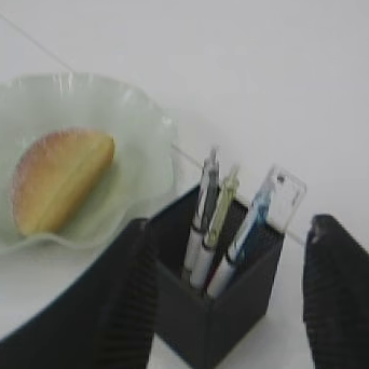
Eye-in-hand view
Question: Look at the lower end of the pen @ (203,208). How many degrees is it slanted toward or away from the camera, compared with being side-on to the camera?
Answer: 19° away from the camera

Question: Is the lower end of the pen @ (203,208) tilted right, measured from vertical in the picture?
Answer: no

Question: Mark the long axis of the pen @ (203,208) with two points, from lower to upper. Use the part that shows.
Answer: (188,272) and (217,147)

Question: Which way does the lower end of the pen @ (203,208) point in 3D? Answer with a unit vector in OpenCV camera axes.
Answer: x=-0.20, y=0.93, z=0.29

